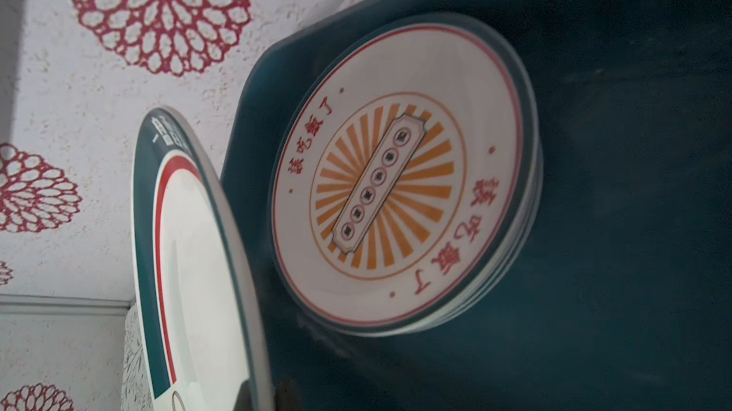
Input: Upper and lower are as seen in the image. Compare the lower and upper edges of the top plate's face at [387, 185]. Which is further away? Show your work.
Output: Normal (right, down, forward): (-0.59, -0.23, -0.77)
Result: upper
